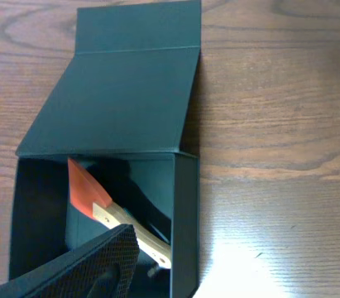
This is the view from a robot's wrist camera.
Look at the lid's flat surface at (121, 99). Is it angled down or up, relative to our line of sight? up
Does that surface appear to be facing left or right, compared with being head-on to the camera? left
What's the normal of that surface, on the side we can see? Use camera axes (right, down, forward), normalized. (-0.34, -0.54, -0.77)
